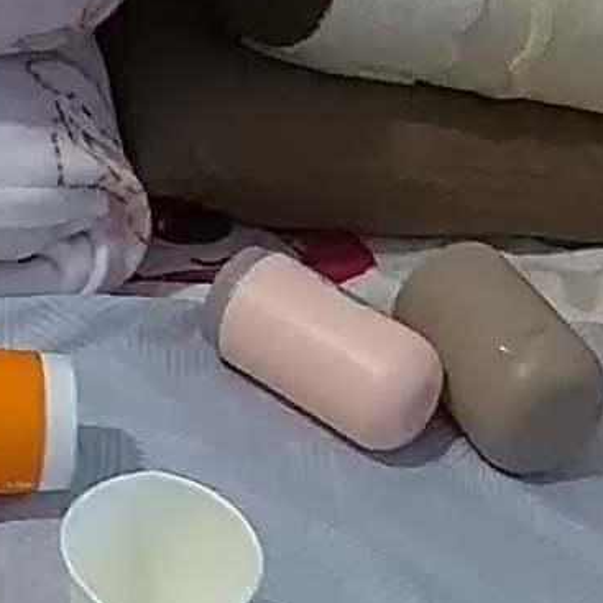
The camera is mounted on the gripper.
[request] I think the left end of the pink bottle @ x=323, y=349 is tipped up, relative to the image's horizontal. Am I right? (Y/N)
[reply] Y
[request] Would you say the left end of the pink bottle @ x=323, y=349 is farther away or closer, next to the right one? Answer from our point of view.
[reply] farther away
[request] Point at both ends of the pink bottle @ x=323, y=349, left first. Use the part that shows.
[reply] x=213, y=283 and x=431, y=418
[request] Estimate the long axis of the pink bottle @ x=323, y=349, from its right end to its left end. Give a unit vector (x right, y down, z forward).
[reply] x=-0.81, y=-0.47, z=0.34
